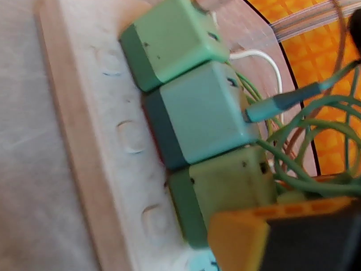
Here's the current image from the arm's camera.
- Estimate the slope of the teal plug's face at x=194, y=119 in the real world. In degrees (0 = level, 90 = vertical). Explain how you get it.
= Normal (right, down, forward): x=-0.48, y=0.04, z=-0.88
Up: x=0.75, y=-0.30, z=-0.59
Result: 81 degrees.
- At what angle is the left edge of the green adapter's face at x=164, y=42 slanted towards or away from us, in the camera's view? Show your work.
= Normal (right, down, forward): x=-0.49, y=0.02, z=-0.87
Result: 33 degrees away.
